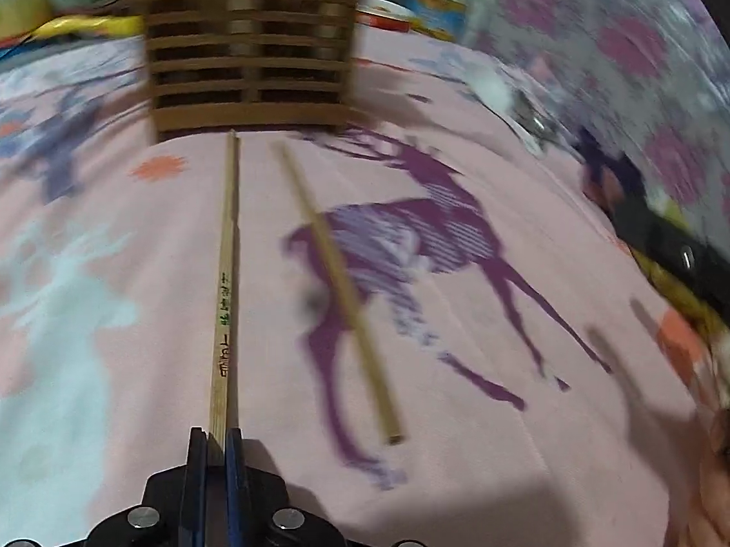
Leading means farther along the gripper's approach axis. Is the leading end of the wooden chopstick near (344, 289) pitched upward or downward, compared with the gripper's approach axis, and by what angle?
up by 41 degrees
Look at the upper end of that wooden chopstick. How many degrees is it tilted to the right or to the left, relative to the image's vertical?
left by 21 degrees
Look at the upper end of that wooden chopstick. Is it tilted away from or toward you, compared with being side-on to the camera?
away
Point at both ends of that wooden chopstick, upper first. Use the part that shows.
(278, 142) and (395, 443)
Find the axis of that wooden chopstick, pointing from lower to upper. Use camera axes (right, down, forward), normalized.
(-0.33, -0.73, 0.60)
